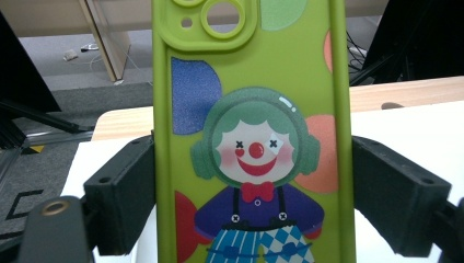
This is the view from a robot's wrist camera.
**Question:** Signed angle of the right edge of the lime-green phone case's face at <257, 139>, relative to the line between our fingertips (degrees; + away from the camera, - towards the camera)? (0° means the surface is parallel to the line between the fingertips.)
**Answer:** 1

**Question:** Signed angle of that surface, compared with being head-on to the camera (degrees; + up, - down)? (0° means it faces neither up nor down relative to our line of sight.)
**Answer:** -2

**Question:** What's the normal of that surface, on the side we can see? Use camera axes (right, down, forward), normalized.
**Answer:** [0.01, -0.01, -1.00]

